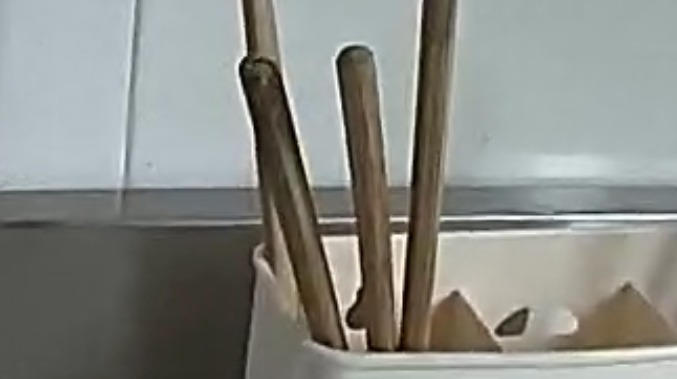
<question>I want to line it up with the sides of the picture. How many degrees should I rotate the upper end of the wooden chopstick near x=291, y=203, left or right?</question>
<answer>turn it 14 degrees right</answer>
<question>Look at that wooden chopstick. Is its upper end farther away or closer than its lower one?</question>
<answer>closer</answer>
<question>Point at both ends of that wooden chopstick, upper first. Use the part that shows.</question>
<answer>x=254, y=54 and x=328, y=352</answer>
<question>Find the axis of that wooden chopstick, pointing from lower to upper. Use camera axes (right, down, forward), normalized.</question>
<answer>(-0.15, -0.70, -0.70)</answer>
